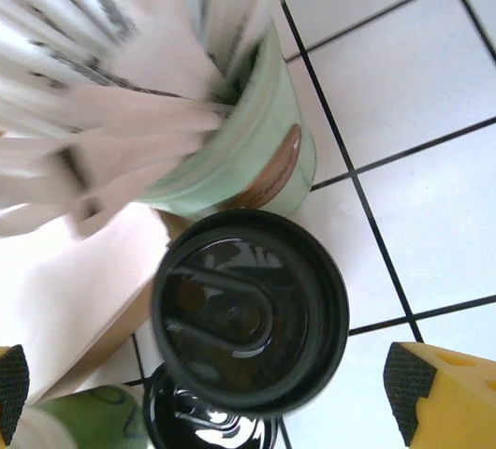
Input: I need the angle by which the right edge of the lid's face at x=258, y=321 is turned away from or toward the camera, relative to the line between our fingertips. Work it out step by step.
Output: Normal (right, down, forward): x=-0.23, y=-0.06, z=-0.97
Line between the fingertips: x=0.99, y=-0.02, z=0.12
Result: Toward by 20°.
